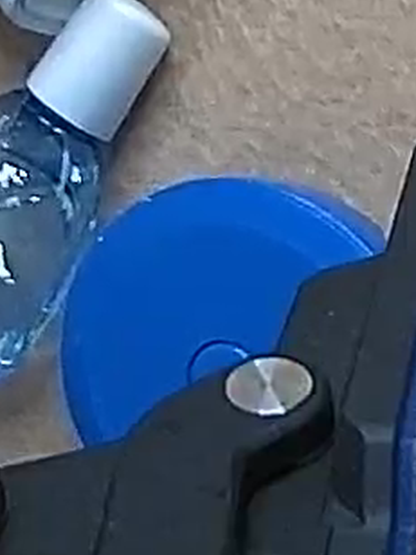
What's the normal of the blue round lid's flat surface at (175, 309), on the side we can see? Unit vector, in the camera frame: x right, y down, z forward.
x=-0.45, y=0.10, z=-0.89
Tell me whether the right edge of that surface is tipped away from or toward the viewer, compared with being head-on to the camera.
Toward the viewer
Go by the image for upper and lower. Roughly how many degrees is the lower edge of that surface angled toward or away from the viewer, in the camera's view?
8° away from the viewer
